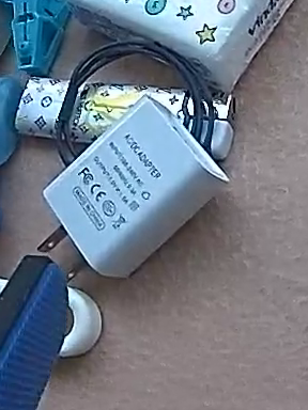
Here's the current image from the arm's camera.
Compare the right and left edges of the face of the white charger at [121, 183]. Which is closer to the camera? Right.
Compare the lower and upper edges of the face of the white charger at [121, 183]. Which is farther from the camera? Upper.
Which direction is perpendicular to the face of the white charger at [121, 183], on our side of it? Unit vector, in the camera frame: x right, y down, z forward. x=-0.41, y=-0.15, z=-0.90
